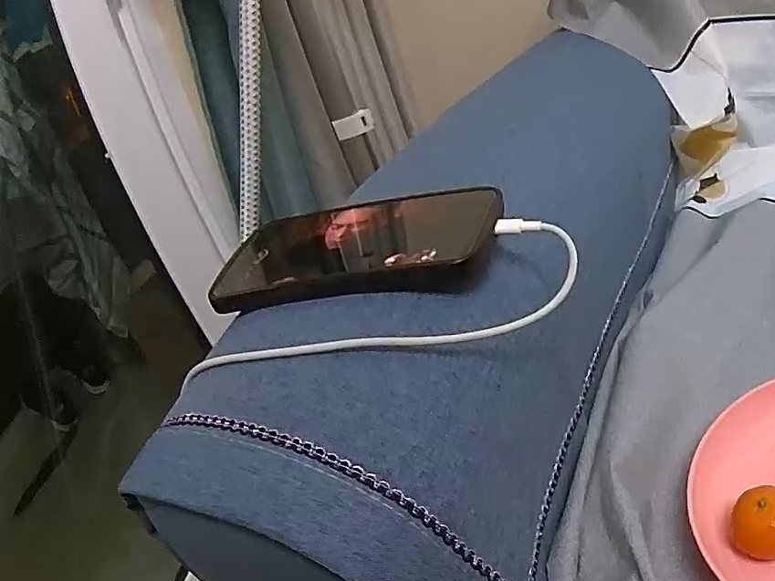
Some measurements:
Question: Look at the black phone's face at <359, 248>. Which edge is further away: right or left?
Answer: The left edge

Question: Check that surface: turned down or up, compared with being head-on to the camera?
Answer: Up

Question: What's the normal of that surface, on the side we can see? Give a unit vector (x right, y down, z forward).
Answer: x=-0.31, y=-0.78, z=-0.54

